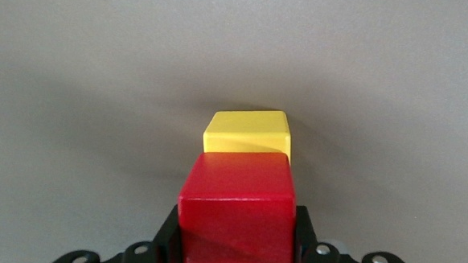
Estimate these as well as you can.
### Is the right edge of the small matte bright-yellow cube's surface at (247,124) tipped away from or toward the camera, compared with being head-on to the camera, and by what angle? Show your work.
Normal (right, down, forward): x=-0.04, y=-0.93, z=-0.37
Result: 4° toward.

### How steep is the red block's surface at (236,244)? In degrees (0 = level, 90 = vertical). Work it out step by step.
Normal (right, down, forward): x=-0.06, y=0.23, z=-0.97
Up: x=-0.09, y=0.32, z=-0.94
Result: 6°.

